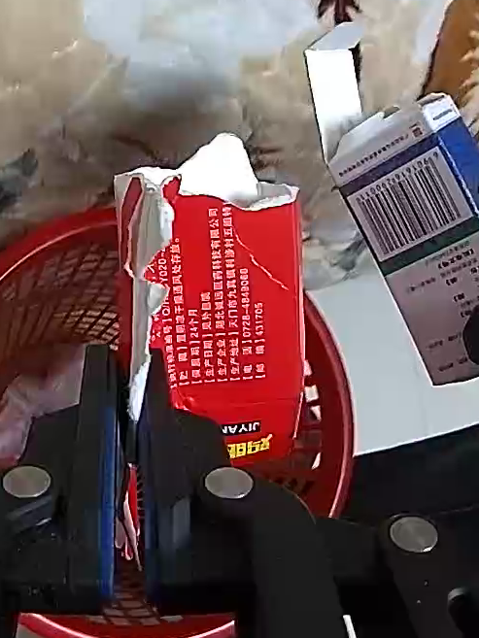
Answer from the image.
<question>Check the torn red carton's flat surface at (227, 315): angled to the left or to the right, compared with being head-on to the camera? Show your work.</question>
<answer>Normal (right, down, forward): [0.34, 0.09, -0.94]
Result: right</answer>
